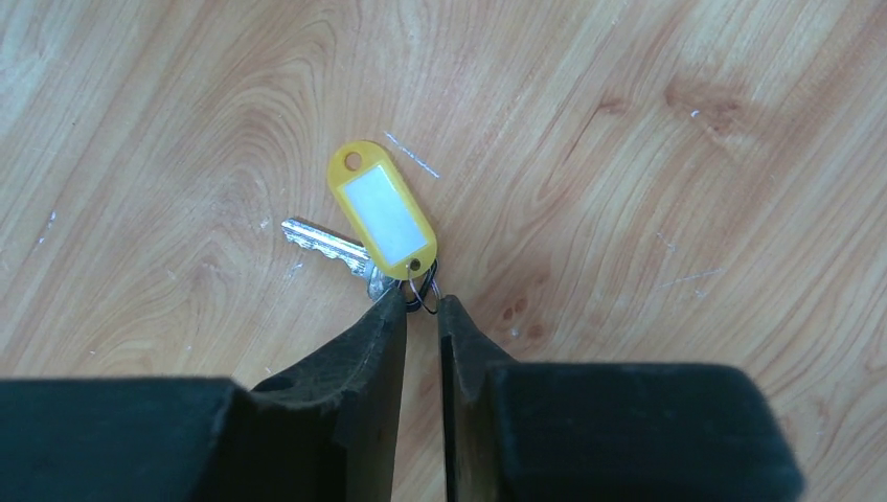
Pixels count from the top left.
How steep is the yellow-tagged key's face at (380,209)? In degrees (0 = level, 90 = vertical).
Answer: 5 degrees.
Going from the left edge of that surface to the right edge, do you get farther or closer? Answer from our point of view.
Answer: Closer.
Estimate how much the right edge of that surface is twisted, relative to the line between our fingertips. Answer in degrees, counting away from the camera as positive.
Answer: -5
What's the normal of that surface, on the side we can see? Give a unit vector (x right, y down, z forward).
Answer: [-0.08, 0.07, -0.99]
